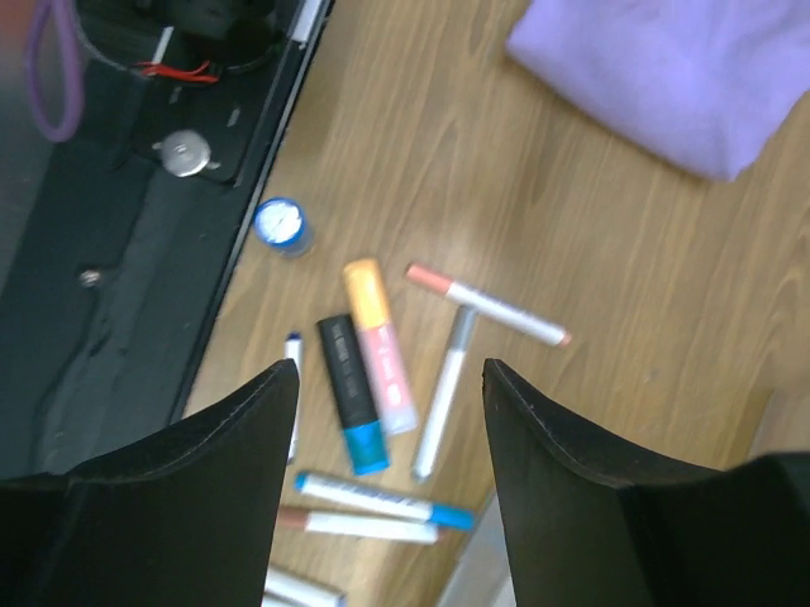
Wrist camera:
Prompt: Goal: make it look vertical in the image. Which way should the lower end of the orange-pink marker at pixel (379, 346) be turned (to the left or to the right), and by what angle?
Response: Turn it to the left by 15°

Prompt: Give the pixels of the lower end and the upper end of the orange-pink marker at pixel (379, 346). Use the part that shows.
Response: (402, 433) and (357, 260)

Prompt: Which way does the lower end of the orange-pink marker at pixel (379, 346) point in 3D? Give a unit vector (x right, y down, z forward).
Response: [0.25, 0.97, 0.05]

